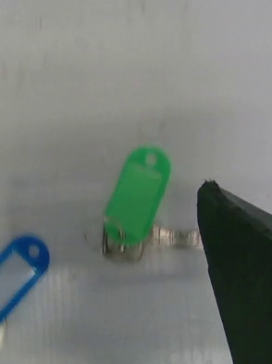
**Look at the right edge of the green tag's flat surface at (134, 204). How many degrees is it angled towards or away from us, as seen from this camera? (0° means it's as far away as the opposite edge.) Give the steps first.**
Normal (right, down, forward): [-0.03, -0.08, -1.00]
Result: towards by 2 deg

